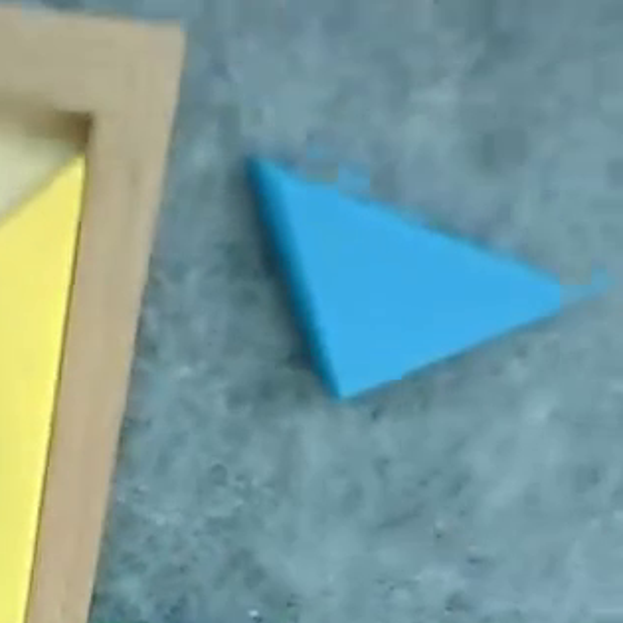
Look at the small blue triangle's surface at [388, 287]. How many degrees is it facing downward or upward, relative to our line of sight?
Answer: 10 deg down
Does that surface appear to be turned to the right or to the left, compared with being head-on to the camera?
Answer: right
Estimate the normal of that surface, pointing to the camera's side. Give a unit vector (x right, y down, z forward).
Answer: [0.26, 0.19, -0.95]
